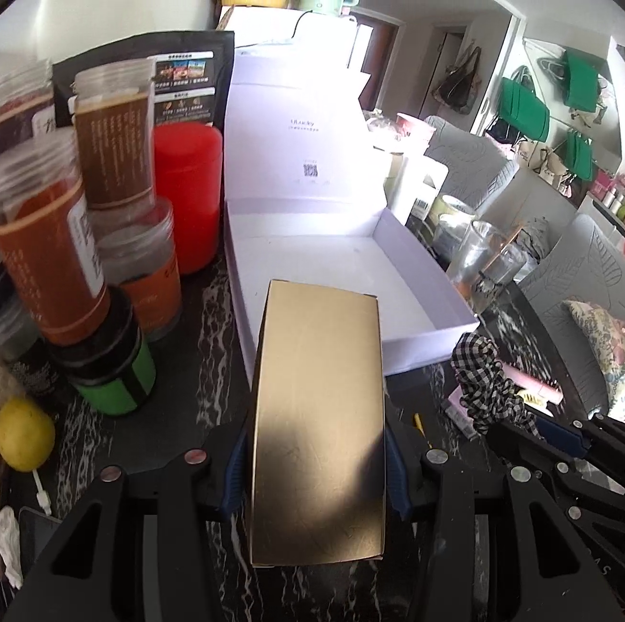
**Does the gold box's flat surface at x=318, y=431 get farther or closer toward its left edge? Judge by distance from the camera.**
closer

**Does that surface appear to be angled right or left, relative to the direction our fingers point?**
right

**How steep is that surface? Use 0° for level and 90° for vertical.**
16°

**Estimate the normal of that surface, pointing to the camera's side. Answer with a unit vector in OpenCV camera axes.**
x=0.24, y=-0.41, z=-0.88

